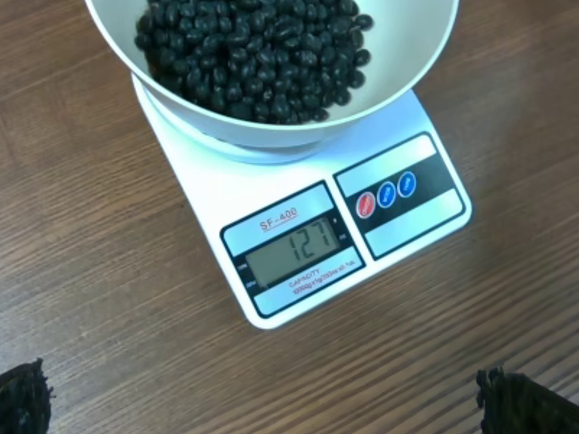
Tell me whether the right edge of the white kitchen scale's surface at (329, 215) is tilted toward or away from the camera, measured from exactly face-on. away
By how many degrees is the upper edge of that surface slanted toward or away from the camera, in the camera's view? away by 7°
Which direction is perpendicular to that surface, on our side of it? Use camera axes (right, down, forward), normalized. [0.18, -0.12, -0.98]
